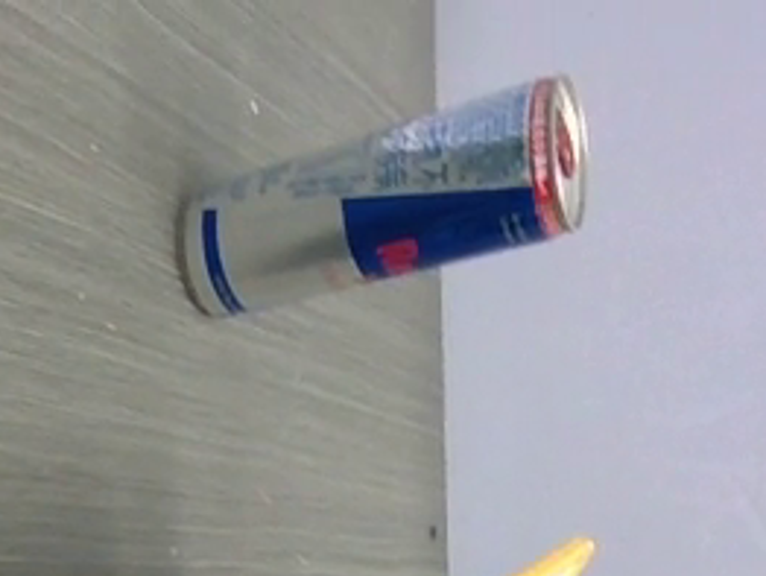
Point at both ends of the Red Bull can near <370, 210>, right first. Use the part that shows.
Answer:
<587, 149> and <183, 263>
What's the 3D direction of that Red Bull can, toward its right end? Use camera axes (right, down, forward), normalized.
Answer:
[0.95, -0.17, -0.25]
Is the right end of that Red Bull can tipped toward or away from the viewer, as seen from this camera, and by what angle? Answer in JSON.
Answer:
{"direction": "toward", "degrees": 15}
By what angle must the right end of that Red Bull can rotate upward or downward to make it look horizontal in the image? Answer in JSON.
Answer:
{"turn": "down", "degrees": 16}
